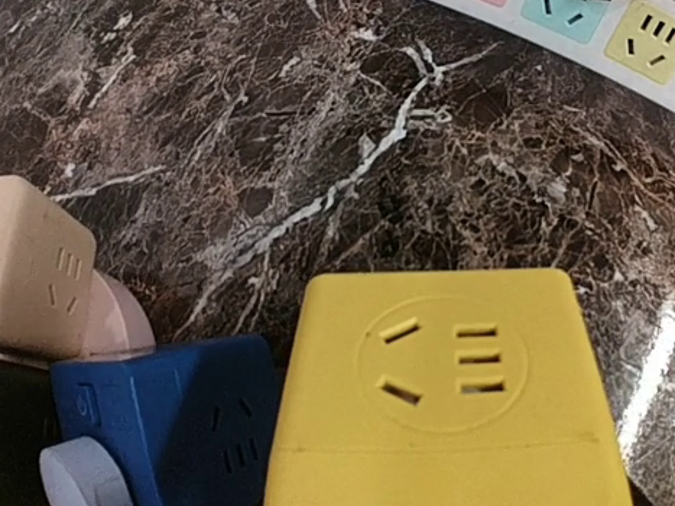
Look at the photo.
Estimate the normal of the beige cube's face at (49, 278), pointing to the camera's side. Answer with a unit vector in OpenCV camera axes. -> x=0.99, y=-0.03, z=-0.12
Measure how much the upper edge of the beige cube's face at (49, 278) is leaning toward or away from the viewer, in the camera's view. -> 0 degrees
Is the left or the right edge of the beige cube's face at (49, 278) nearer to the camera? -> left
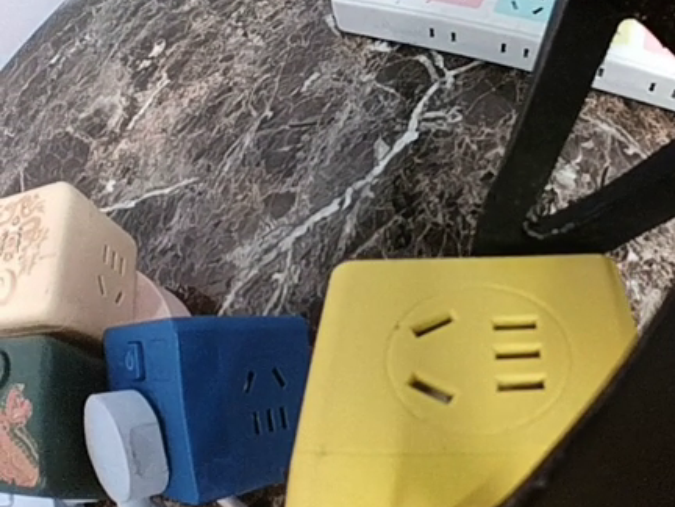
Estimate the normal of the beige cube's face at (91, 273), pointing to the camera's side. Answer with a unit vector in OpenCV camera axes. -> x=0.95, y=-0.16, z=-0.27
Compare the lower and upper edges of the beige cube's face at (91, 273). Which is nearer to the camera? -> lower
